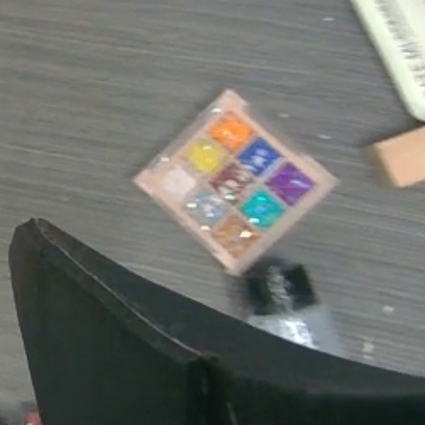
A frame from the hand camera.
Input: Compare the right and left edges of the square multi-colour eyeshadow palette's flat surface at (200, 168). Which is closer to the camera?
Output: The left edge
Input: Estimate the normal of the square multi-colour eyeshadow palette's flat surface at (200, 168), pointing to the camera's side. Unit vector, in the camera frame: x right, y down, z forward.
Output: [0.25, -0.08, -0.96]
